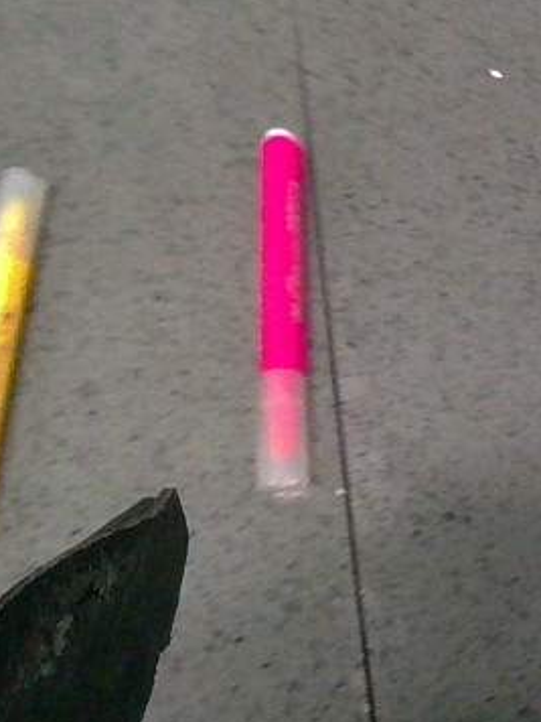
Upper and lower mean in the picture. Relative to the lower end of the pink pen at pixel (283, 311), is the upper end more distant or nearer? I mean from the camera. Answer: More distant
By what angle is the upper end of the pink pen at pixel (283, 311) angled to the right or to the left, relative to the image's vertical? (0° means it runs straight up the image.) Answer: 1 degree to the left
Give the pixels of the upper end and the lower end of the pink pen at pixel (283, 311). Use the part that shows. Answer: (281, 129) and (285, 490)
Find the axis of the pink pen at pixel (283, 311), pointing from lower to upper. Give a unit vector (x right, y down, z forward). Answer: [0.00, -0.90, 0.44]
